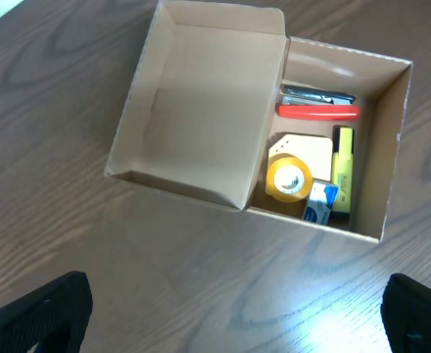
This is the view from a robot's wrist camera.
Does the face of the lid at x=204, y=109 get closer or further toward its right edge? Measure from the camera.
Closer.
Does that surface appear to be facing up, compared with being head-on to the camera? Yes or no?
Yes.
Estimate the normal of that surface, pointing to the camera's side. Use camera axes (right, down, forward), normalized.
x=-0.18, y=-0.20, z=-0.96
